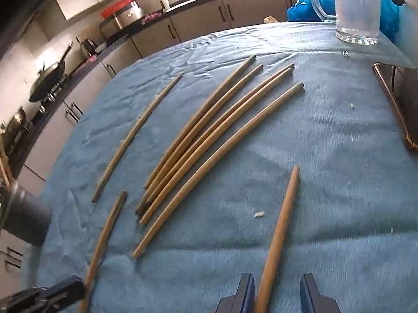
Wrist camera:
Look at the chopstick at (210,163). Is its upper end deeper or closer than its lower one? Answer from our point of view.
deeper
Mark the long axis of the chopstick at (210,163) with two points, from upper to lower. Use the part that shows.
(302,83) and (133,257)
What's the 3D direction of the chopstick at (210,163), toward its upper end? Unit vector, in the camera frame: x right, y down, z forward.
[0.68, -0.69, 0.25]
